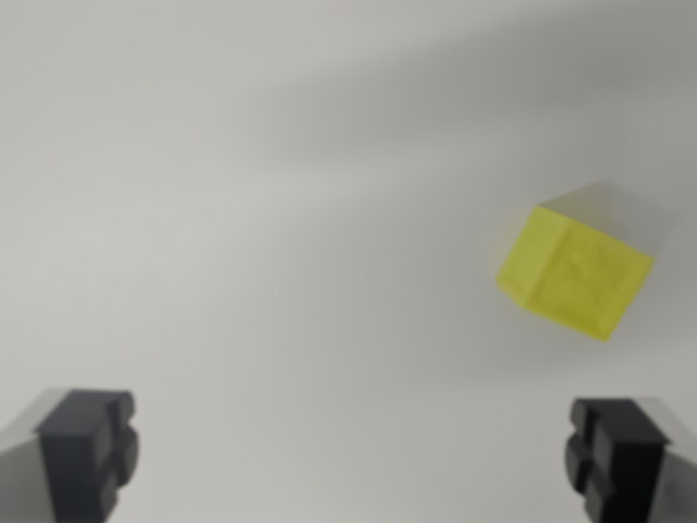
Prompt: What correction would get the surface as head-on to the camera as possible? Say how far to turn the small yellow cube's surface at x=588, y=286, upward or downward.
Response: turn it up by 16 degrees

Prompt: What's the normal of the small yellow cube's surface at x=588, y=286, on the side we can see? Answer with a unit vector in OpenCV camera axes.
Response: x=0.02, y=0.21, z=-0.98

